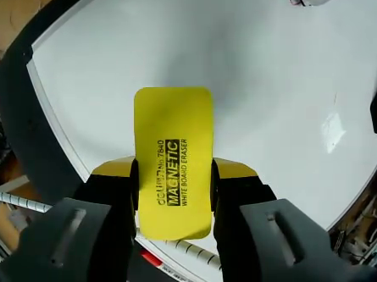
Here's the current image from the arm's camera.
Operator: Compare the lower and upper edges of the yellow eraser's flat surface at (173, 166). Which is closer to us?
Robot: upper
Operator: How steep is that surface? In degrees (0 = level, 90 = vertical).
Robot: 9°
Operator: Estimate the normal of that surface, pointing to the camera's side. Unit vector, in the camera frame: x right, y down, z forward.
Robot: (0.05, 0.09, -0.99)
